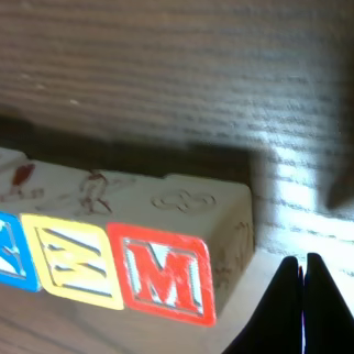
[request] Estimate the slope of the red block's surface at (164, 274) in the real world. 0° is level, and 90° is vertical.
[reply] 5°
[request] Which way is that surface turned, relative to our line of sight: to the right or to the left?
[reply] To the left
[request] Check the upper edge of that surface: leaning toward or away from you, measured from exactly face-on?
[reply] Toward me
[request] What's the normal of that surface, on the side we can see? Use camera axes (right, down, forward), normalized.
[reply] [-0.49, 0.35, -0.80]
